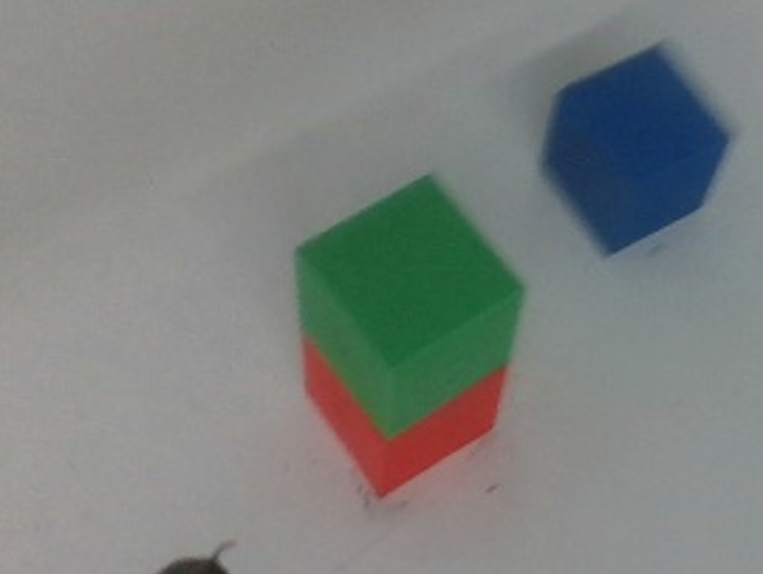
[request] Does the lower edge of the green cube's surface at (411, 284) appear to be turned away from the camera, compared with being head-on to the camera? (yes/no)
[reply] No.
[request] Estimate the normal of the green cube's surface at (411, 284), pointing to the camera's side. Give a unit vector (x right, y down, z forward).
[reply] x=0.00, y=-0.45, z=-0.89
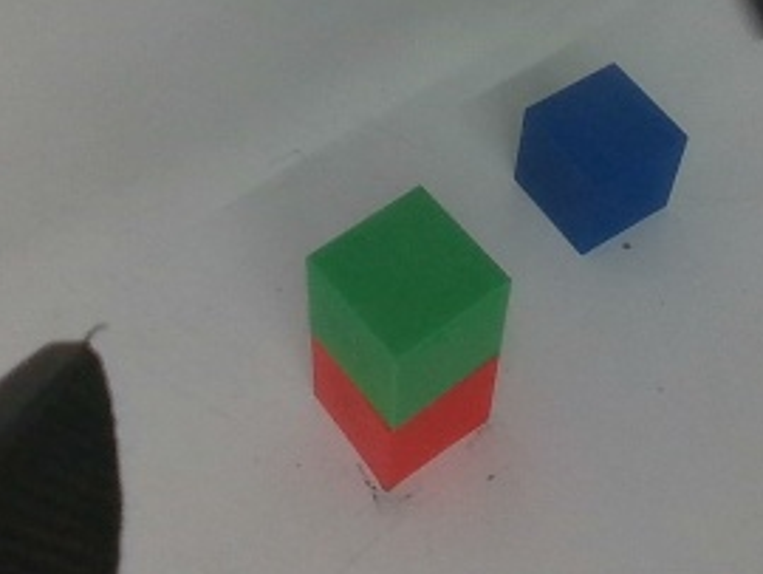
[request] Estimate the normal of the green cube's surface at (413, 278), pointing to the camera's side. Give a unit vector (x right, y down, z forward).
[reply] x=0.00, y=-0.49, z=-0.87
